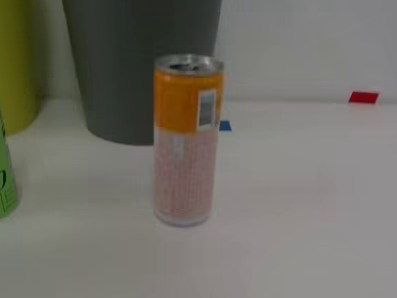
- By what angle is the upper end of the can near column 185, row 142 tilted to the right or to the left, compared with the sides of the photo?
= 5 deg to the right
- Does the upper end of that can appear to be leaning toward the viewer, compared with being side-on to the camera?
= yes
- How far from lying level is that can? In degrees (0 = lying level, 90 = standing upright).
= 88 deg
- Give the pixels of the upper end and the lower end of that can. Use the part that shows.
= column 192, row 54 and column 178, row 225
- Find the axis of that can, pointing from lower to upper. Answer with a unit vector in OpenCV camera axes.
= x=0.09, y=-0.89, z=-0.44
